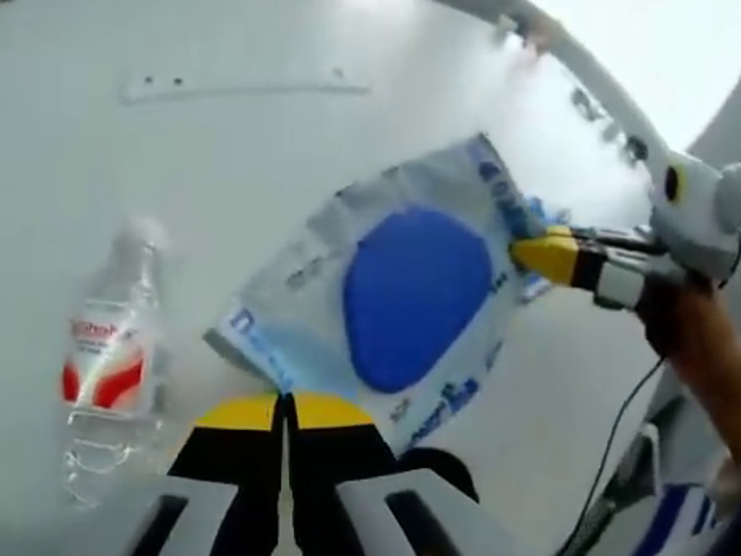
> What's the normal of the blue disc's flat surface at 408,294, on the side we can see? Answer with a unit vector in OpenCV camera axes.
x=0.47, y=-0.20, z=-0.86
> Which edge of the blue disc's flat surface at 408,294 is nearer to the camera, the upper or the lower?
Lower
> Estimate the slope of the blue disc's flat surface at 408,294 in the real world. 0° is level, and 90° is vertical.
13 degrees
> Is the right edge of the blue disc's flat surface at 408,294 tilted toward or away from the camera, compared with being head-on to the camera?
Away
